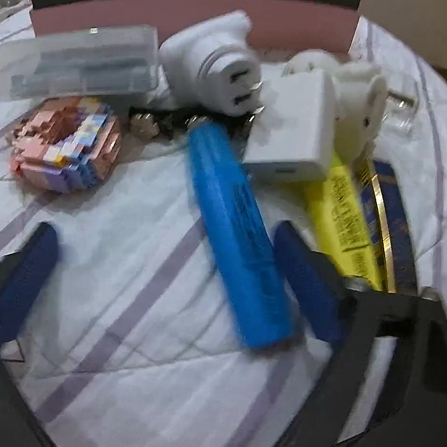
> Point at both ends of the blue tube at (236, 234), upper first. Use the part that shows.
(197, 124) and (270, 344)
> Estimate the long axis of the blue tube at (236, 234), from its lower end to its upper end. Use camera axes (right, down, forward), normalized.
[-0.29, -0.88, 0.38]
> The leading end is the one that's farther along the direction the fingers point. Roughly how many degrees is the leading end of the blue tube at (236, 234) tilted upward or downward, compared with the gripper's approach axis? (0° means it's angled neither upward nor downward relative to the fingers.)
Up by 33°
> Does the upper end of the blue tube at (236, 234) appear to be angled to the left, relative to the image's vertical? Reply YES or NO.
YES
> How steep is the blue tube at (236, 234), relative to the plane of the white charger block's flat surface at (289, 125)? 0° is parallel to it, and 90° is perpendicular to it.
6°
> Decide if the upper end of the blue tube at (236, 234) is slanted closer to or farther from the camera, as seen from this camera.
Farther
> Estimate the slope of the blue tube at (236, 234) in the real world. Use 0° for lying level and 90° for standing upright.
1°
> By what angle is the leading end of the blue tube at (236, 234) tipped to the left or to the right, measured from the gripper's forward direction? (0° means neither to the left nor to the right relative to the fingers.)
Left by 12°
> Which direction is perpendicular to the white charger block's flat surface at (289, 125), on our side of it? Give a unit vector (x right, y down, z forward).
[-0.49, -0.31, -0.81]
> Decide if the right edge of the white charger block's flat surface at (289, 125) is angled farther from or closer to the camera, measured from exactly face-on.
Closer
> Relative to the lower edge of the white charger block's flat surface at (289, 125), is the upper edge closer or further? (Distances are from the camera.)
Further
